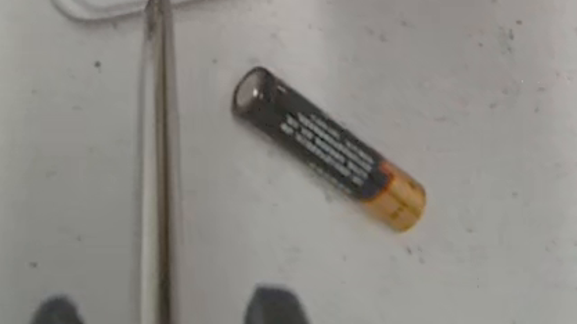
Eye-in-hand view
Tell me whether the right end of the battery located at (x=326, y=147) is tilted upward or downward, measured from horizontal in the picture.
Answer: Down
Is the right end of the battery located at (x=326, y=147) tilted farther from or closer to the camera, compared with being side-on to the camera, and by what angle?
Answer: Farther by 32 degrees
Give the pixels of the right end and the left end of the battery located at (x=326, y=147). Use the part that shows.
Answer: (x=421, y=216) and (x=238, y=83)
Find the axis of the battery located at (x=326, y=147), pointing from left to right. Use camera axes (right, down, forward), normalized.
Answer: x=0.73, y=0.46, z=0.50
